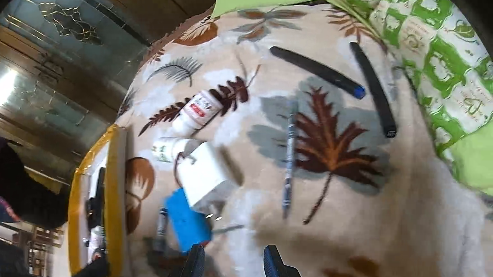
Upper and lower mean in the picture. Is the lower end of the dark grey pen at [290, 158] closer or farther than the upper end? closer
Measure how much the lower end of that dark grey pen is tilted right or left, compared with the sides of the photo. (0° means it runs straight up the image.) left by 4°
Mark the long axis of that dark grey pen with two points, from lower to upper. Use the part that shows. [284, 218] and [293, 98]
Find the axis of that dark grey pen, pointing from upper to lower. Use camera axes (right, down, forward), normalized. [-0.15, 0.85, -0.51]
